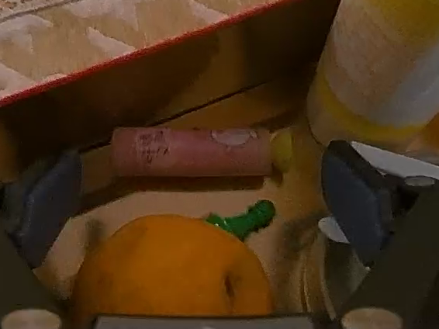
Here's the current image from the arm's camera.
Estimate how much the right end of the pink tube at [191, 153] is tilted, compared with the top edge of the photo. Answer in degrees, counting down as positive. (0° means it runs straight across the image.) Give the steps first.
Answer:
Ends: right [271, 154]; left [111, 151]
Result: 1
